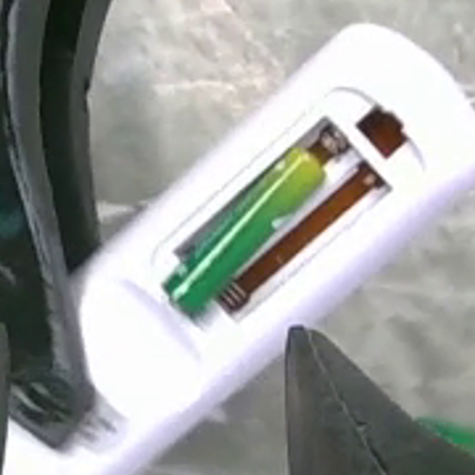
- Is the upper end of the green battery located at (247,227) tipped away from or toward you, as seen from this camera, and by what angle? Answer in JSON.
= {"direction": "toward", "degrees": 7}
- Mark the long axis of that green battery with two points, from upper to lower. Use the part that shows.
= (322,150) and (174,304)
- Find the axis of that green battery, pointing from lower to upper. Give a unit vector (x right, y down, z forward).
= [0.69, -0.71, -0.14]
